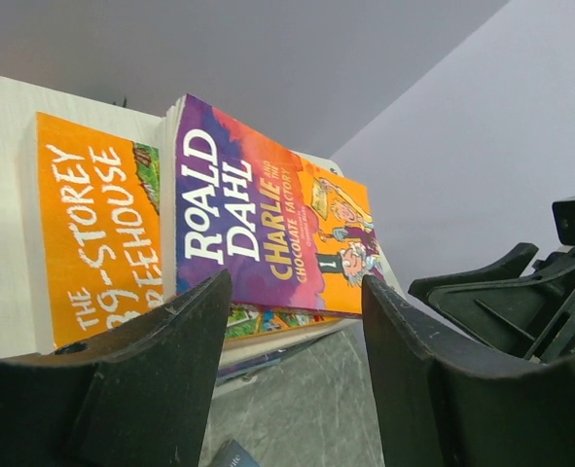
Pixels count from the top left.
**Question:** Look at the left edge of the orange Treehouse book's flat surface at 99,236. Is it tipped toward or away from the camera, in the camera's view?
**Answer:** toward the camera

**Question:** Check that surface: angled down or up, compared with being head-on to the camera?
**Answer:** up

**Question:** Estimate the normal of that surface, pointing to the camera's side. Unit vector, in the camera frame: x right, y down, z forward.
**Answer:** (0.65, -0.47, -0.60)

